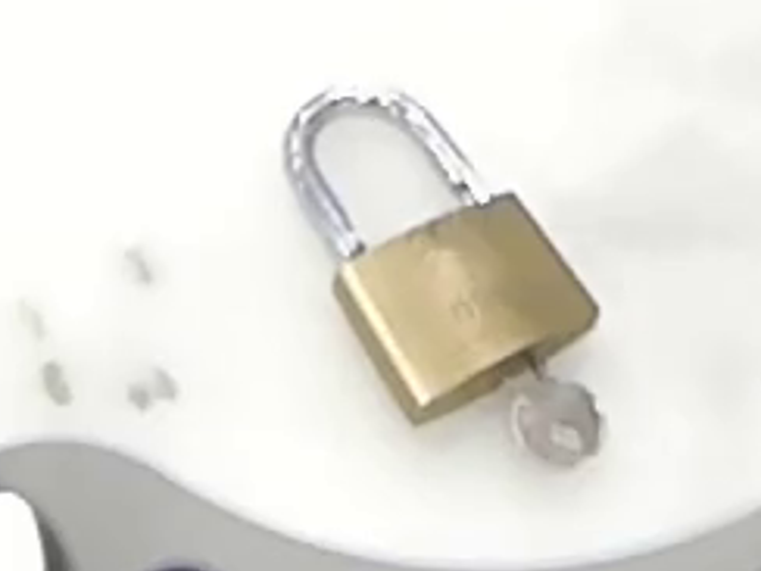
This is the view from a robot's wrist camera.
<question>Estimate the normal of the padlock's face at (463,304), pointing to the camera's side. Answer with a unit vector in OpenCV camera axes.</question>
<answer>x=0.15, y=-0.52, z=-0.84</answer>
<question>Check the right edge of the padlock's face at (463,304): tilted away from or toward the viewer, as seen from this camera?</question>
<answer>Away from the viewer.</answer>
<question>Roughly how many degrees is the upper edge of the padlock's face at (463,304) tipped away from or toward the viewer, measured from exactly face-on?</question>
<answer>31° away from the viewer.</answer>
